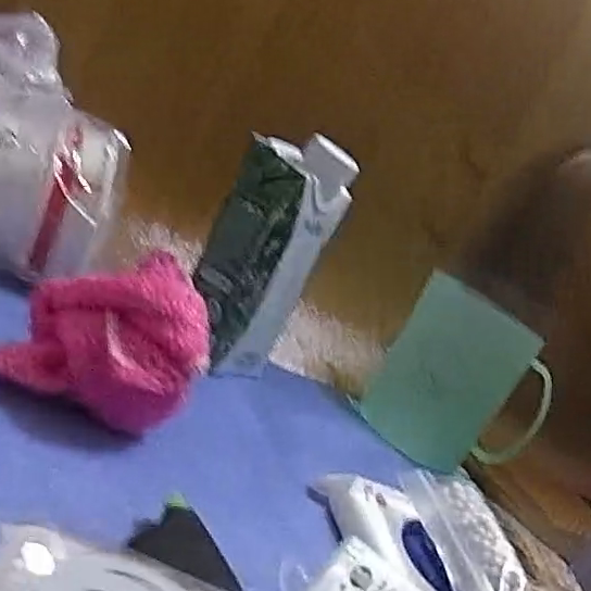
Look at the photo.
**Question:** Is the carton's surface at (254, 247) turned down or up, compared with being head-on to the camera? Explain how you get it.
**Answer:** Normal (right, down, forward): [-0.59, -0.14, -0.79]
Result: up

